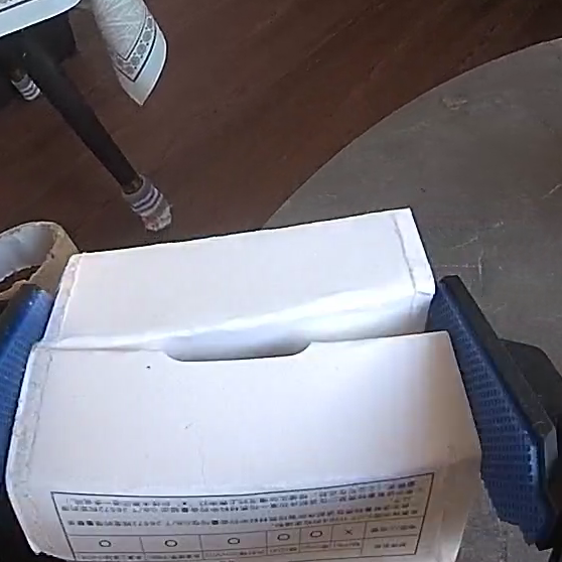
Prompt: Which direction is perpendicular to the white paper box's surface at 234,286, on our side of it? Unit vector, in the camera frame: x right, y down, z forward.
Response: x=-0.09, y=-0.67, z=-0.73

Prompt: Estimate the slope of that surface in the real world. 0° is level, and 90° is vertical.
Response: 10 deg

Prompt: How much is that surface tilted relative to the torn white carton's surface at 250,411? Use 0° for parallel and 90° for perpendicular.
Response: 5 deg

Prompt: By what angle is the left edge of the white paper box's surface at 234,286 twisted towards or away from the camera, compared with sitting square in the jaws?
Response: 8 deg away from the camera

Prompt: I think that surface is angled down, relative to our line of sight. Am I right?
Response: No

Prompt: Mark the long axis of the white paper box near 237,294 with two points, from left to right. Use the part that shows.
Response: 41,311 and 431,265

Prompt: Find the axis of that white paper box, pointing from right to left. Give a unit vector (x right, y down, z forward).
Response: x=-0.99, y=0.13, z=-0.02

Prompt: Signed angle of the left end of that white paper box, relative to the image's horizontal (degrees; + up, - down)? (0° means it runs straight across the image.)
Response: -7

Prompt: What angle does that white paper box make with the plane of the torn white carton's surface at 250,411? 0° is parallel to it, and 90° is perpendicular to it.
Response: 2 deg

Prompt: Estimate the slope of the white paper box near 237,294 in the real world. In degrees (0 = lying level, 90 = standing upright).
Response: 6 deg

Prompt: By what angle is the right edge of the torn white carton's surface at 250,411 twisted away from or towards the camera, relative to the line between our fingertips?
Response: 5 deg towards the camera

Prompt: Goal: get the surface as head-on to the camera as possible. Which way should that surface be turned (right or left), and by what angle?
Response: Turn it 4 deg right

